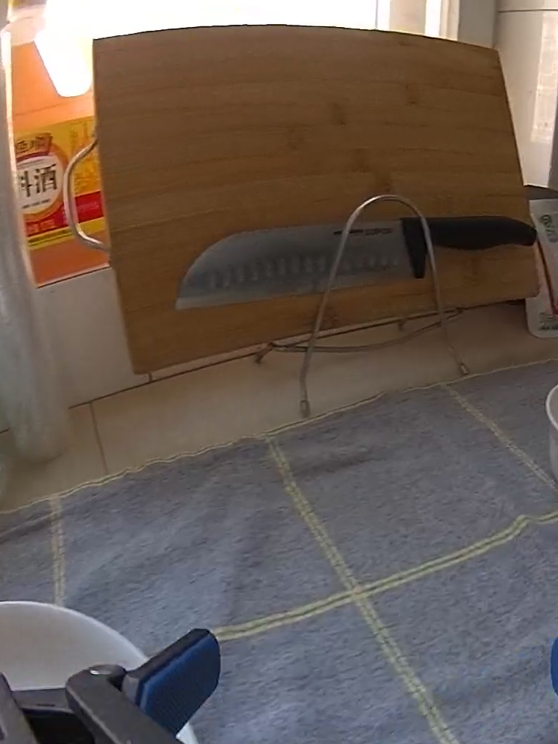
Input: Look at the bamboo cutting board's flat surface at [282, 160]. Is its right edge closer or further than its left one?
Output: Further
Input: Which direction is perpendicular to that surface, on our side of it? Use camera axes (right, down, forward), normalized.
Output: (0.33, 0.03, -0.94)
